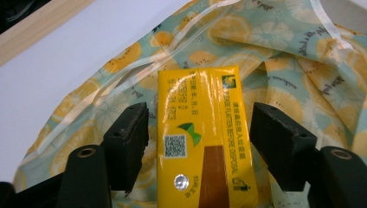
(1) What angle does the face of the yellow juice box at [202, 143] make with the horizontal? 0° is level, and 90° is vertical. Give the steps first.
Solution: Normal (right, down, forward): x=-0.08, y=-0.31, z=-0.95
Up: x=-0.10, y=-0.33, z=-0.94
Result: 2 degrees
